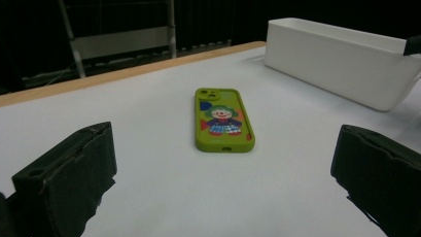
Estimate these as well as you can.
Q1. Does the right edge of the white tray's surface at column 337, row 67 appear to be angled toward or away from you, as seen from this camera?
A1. Toward.

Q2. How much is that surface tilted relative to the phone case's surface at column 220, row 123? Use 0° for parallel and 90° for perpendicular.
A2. 88°.

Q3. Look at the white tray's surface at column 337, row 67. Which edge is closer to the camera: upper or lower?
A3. Upper.

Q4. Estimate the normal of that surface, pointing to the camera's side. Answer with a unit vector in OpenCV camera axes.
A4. [-0.78, 0.35, -0.52]

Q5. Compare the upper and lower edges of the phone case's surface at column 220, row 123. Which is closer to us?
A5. Lower.

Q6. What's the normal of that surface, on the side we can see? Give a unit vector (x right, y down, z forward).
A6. [0.05, -0.83, -0.56]

